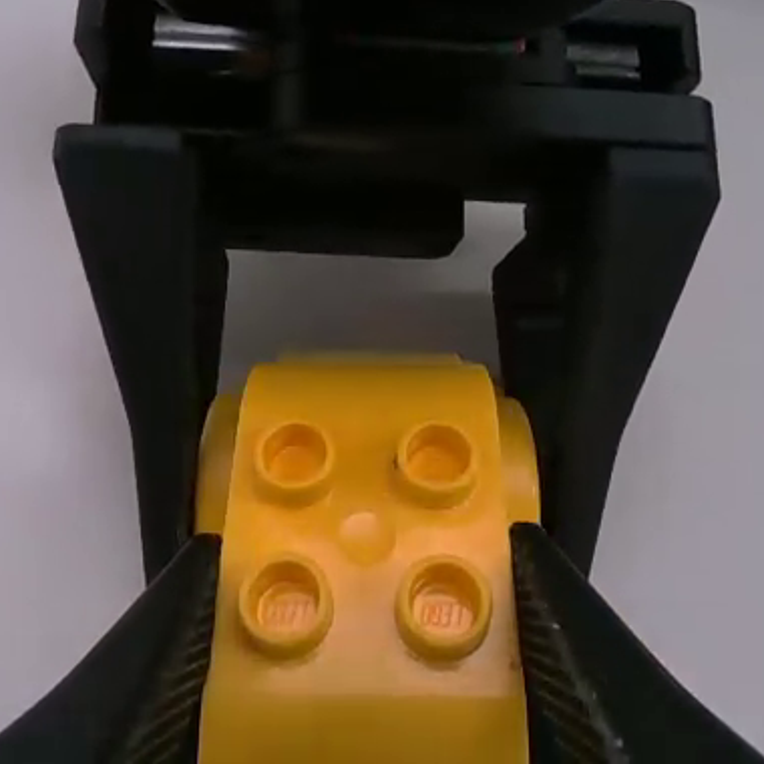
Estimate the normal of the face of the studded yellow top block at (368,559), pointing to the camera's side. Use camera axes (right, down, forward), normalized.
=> [0.04, -0.54, -0.84]
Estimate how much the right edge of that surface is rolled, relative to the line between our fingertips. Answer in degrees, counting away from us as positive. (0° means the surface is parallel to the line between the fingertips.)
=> 1
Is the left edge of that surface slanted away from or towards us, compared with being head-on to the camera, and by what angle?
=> 1 degree towards
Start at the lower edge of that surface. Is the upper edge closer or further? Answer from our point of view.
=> further
